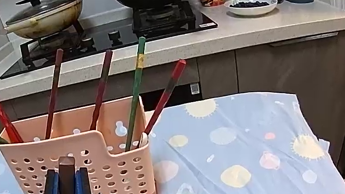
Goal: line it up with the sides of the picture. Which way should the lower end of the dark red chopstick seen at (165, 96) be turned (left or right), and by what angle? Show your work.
Ends: lower (145, 133); upper (183, 59)
Result: Turn it right by 27 degrees.

